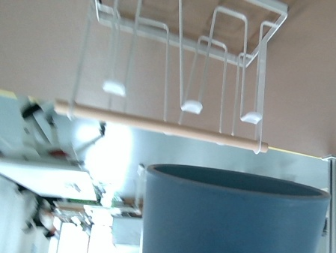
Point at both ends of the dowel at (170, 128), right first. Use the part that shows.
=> (268, 149) and (53, 105)
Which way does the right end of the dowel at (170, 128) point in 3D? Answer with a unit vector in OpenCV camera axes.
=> [0.97, 0.18, 0.14]
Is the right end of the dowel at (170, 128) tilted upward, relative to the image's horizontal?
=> no
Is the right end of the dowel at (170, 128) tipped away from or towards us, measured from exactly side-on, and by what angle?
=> 10 deg away
